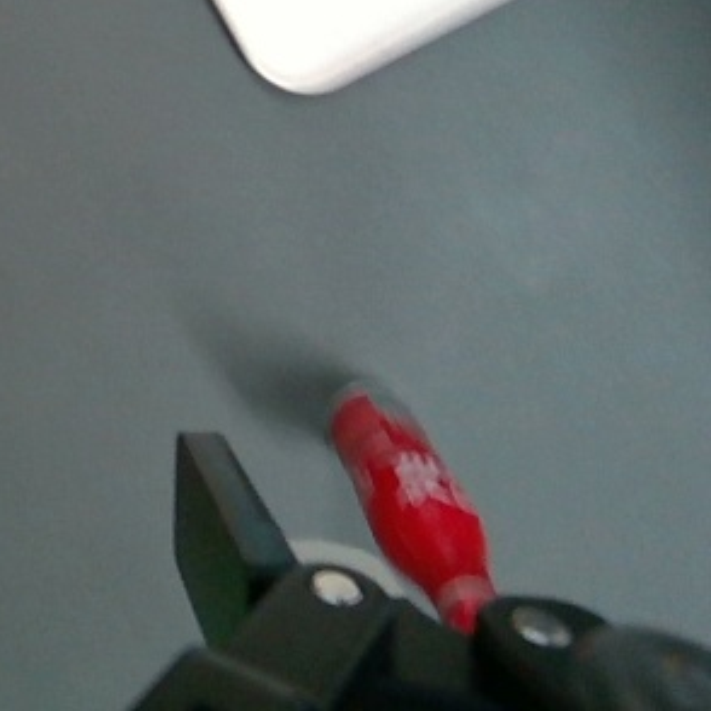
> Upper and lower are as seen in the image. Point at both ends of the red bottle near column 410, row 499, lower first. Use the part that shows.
column 485, row 625 and column 345, row 388
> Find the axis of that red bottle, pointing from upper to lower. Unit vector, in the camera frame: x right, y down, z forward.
[0.31, 0.54, -0.78]
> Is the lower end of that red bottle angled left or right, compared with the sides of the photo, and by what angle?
right by 31°
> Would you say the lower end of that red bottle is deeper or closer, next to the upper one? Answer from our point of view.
closer
